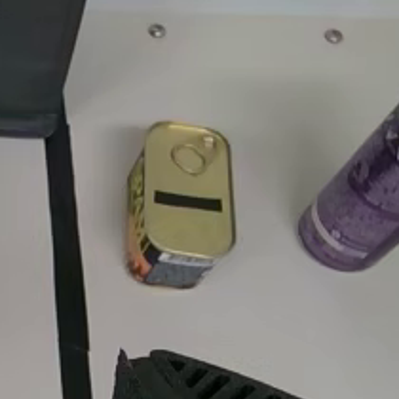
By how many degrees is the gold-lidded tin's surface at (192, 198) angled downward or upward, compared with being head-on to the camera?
36 degrees up
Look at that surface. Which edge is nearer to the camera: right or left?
Left
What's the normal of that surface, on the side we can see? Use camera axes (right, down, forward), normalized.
(0.33, -0.56, -0.76)
